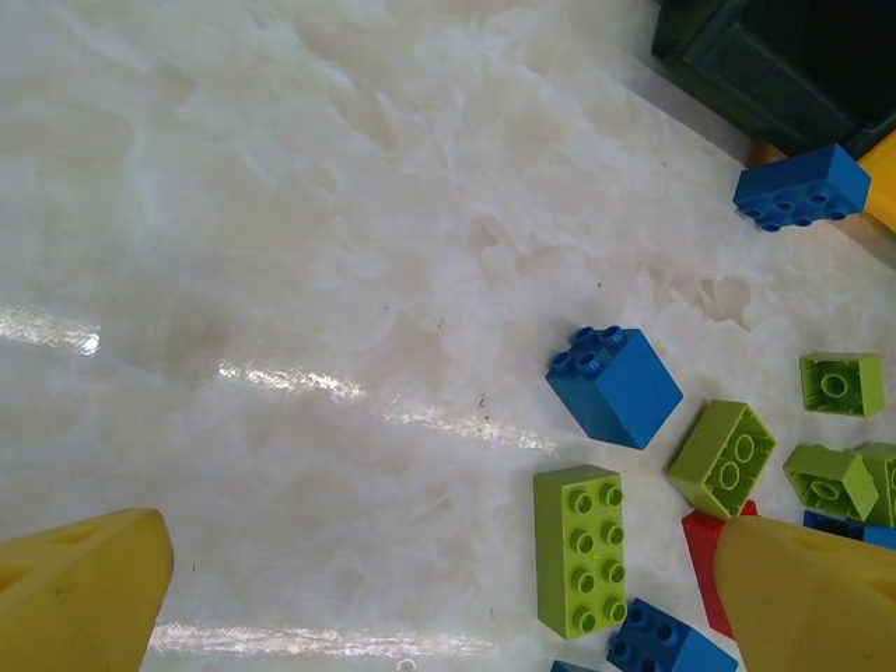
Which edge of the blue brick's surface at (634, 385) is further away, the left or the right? the right edge
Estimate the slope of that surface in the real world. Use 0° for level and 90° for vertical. 1°
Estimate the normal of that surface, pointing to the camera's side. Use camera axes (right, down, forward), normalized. x=0.42, y=-0.01, z=-0.91
